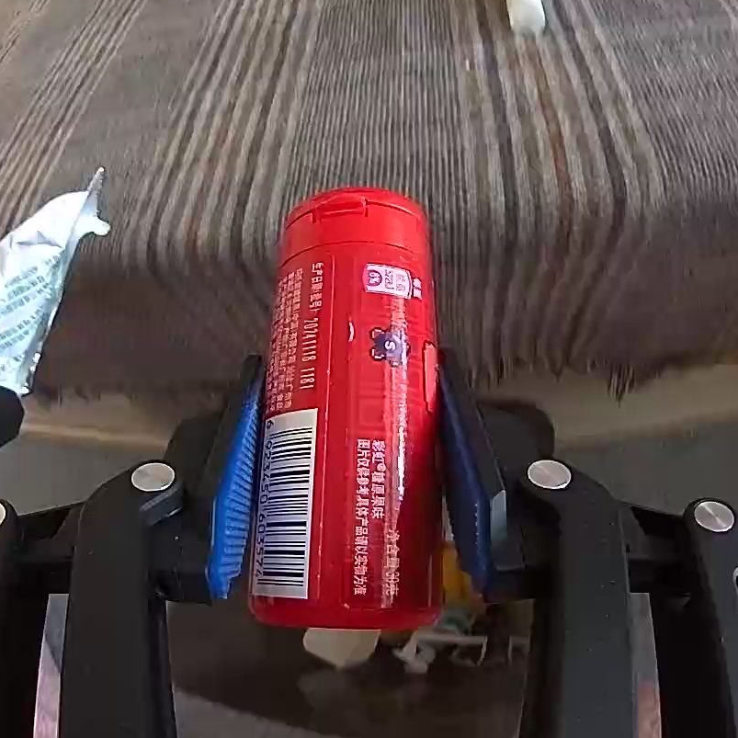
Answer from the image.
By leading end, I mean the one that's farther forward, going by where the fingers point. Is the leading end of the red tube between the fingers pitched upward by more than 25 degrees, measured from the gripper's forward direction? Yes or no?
Yes

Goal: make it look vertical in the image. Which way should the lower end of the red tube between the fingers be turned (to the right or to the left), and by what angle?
Turn it to the right by 1 degree

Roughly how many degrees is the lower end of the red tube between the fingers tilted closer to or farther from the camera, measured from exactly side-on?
Closer to the camera by 18 degrees

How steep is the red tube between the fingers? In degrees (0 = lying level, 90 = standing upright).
2 degrees

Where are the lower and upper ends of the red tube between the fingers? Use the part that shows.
(345,629) and (354,188)

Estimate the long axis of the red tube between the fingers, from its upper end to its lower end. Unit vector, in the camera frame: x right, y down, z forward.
(0.00, 0.94, -0.34)

